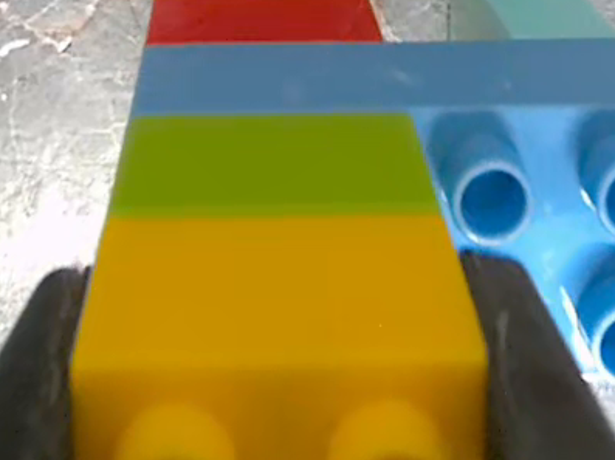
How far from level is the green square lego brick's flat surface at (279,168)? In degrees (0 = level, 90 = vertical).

89°

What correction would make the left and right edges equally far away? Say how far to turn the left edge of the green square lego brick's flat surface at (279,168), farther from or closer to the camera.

turn it 2° farther from the camera

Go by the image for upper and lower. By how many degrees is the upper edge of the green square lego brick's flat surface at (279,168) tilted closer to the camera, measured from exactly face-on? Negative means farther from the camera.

-61

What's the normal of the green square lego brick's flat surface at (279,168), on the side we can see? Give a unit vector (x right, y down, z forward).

(0.02, -0.85, -0.52)

